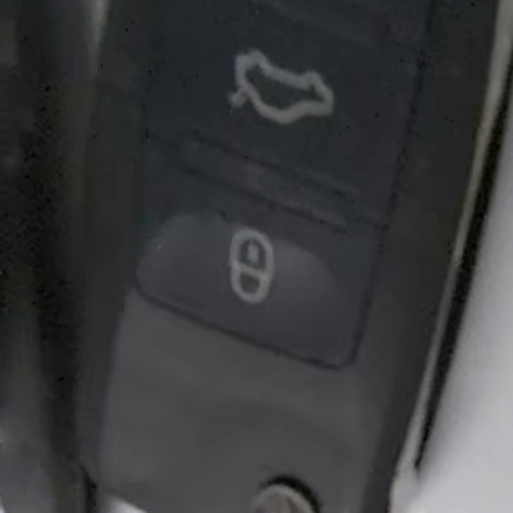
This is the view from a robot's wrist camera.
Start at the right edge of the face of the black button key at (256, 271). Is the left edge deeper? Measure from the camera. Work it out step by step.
Normal (right, down, forward): x=-0.33, y=0.04, z=-0.94
Result: Yes.
